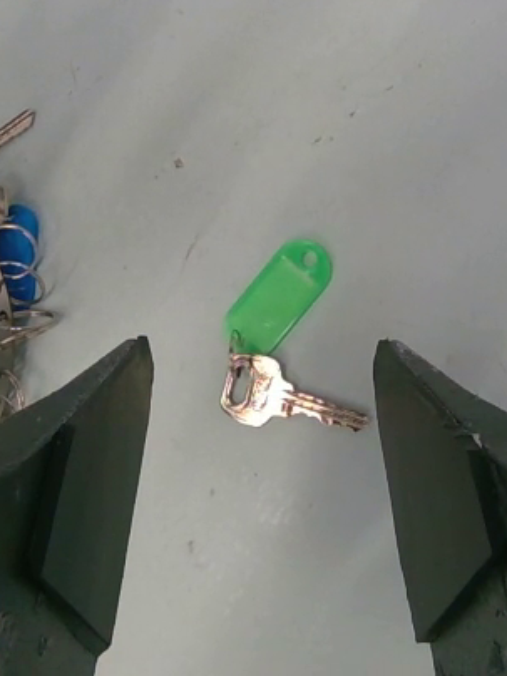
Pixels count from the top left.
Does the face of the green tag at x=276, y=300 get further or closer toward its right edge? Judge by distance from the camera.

Closer

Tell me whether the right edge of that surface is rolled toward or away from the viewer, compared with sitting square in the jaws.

Toward

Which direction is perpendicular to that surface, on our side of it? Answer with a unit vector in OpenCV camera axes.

x=-0.30, y=-0.10, z=-0.95

